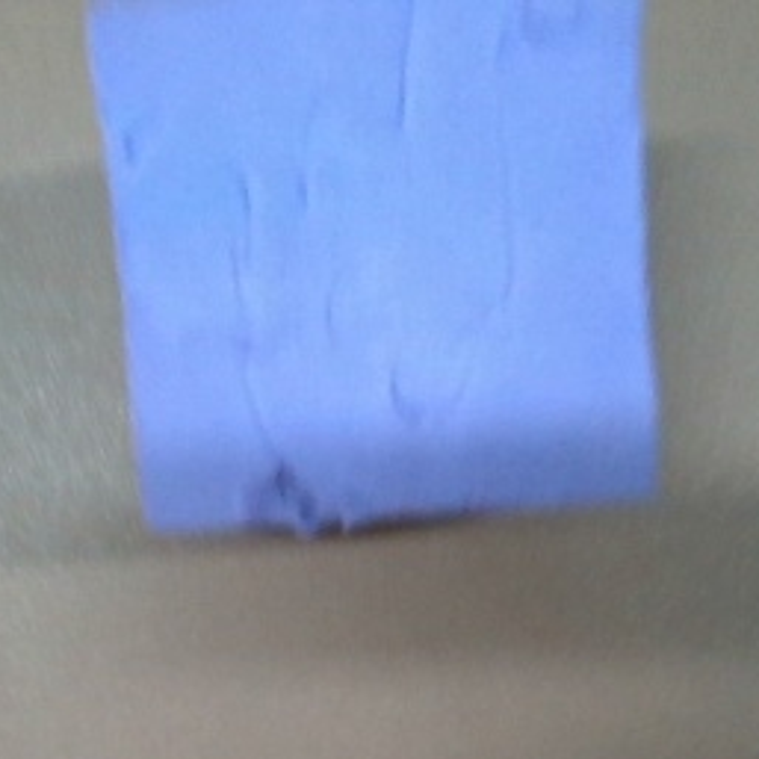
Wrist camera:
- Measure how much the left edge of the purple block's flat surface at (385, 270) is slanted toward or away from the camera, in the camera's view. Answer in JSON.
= {"direction": "toward", "degrees": 3}
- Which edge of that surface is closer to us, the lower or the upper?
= the lower edge
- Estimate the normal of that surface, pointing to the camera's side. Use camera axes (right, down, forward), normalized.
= [0.06, -0.09, -0.99]
